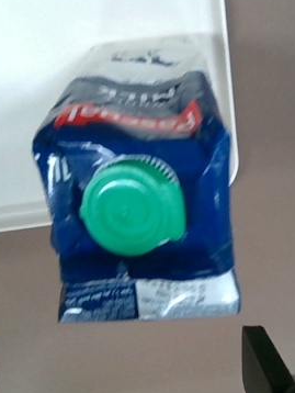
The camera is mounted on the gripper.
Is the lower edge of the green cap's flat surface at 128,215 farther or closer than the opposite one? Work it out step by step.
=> Normal (right, down, forward): [-0.06, 0.28, -0.96]
Result: farther
